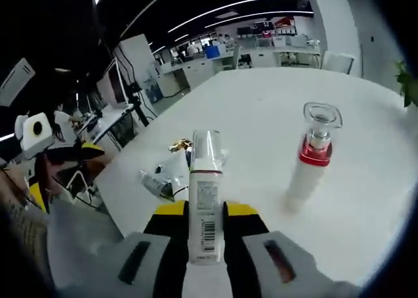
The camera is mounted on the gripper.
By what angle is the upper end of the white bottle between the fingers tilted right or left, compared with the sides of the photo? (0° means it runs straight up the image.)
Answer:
0°
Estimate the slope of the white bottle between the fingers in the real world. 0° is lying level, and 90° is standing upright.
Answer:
22°
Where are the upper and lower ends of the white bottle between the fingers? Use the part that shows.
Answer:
(207, 130) and (206, 265)
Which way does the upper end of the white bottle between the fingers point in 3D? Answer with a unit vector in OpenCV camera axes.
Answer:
x=0.00, y=-0.91, z=0.42
